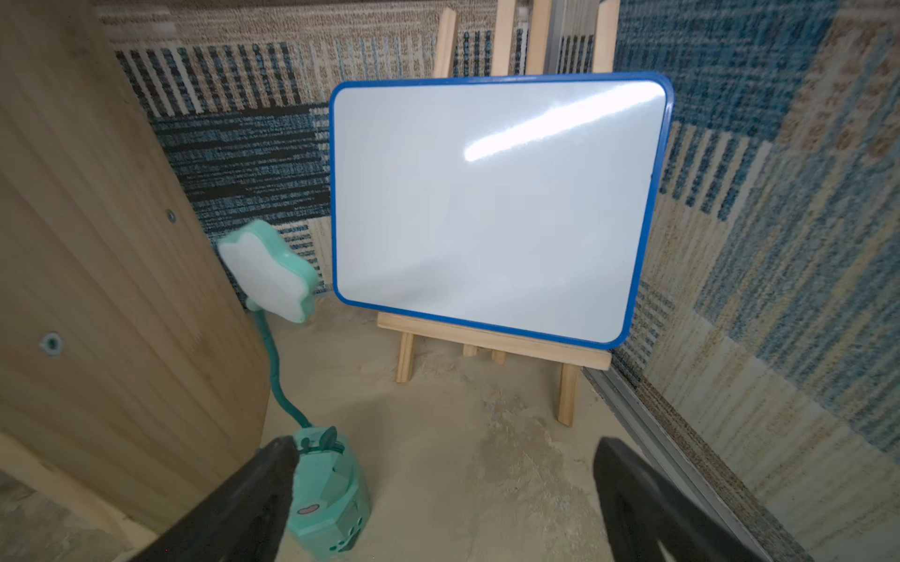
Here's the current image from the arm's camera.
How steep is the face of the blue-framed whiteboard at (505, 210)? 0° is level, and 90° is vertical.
68 degrees.
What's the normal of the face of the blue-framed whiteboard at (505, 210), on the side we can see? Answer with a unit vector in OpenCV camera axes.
[-0.27, 0.24, -0.93]
